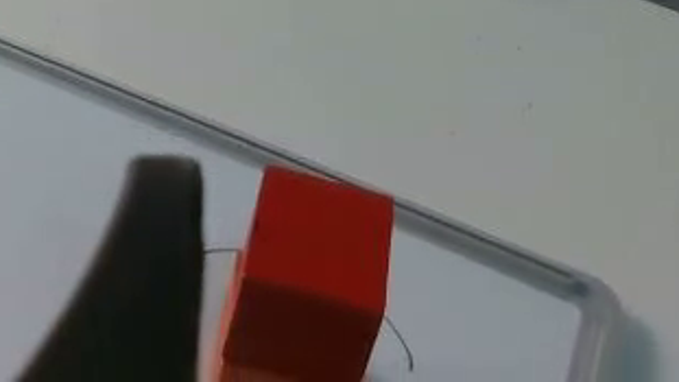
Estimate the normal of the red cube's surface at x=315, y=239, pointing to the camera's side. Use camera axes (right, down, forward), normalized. (0.19, -0.63, -0.76)
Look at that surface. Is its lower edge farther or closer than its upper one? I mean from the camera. Closer
